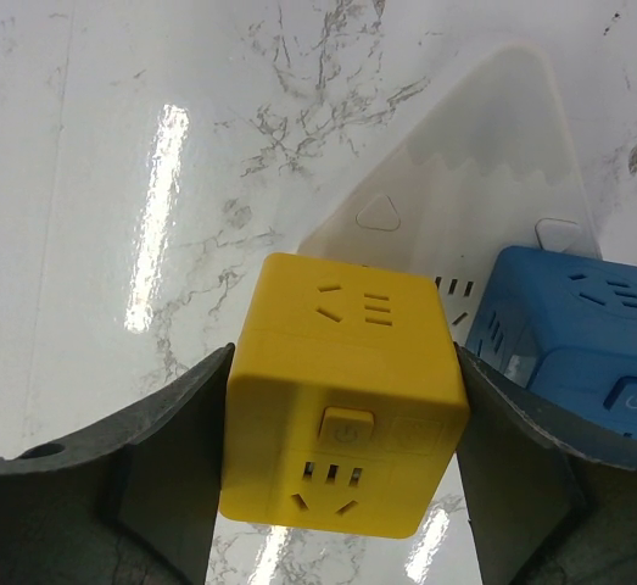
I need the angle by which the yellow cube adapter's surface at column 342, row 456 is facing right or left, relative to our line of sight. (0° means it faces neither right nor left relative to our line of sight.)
1 deg left
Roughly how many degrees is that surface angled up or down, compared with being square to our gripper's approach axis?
25 deg up
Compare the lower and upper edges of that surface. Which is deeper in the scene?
The lower edge
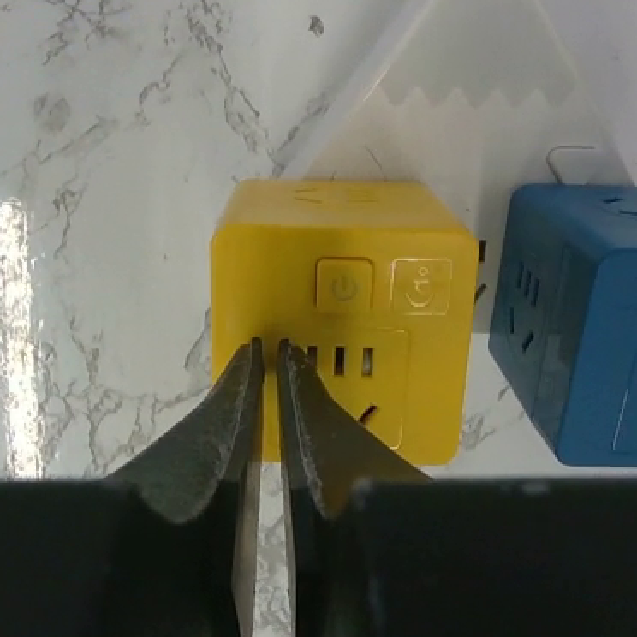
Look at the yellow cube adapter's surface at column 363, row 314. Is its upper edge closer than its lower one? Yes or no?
Yes
